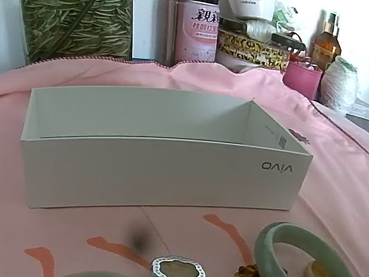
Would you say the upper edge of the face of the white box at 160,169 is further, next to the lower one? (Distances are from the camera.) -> no
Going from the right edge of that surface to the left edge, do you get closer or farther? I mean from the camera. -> closer
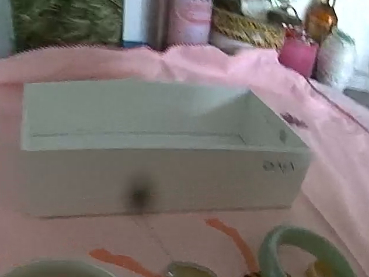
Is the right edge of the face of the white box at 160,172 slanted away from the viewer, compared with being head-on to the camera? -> yes
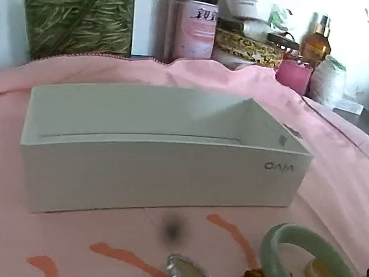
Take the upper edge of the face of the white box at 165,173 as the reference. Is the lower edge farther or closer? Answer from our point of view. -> farther
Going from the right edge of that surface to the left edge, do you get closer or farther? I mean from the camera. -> closer
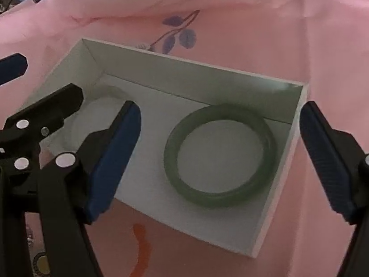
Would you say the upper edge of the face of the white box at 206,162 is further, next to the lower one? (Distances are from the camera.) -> yes
